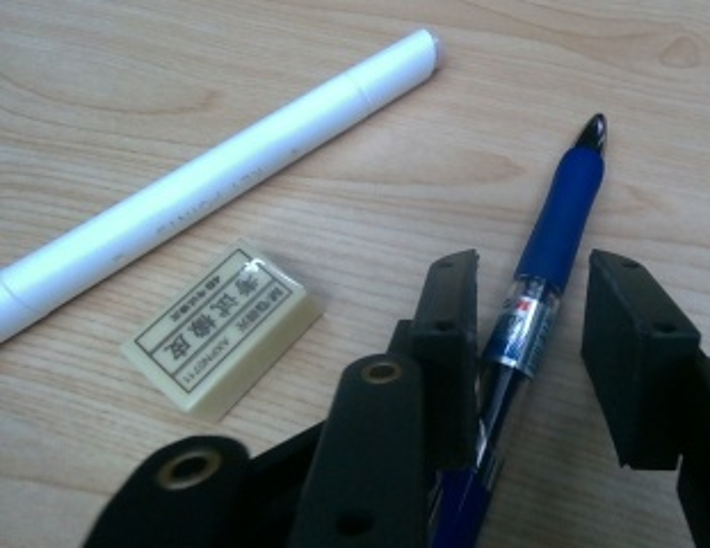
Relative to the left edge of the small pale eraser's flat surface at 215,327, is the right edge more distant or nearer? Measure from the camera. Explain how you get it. Normal (right, down, forward): (-0.19, -0.42, -0.89)
Result: nearer
